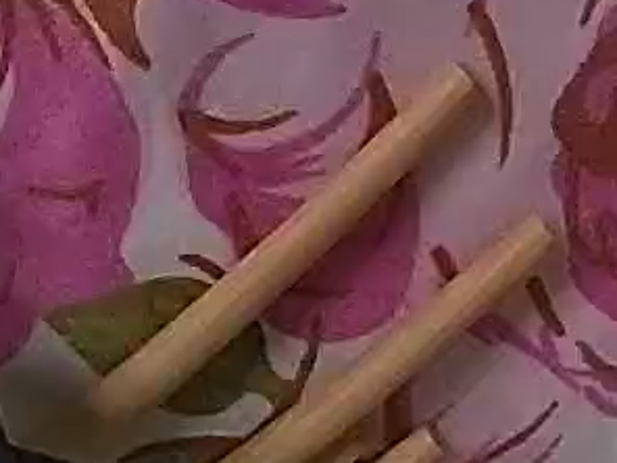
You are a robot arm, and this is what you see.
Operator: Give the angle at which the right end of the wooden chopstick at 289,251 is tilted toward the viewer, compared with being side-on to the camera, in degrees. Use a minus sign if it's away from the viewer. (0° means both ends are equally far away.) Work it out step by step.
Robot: Ends: right 469,73; left 97,419
Axis, left to right (right, down, forward): x=0.73, y=-0.66, z=-0.16
Result: 11
